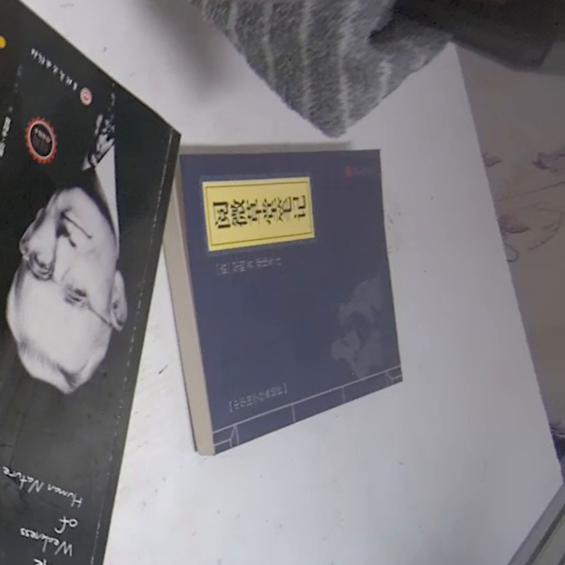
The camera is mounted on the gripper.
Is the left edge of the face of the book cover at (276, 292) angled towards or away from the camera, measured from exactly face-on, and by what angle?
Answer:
64° towards
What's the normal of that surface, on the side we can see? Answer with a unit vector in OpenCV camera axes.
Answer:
[0.90, -0.10, -0.42]
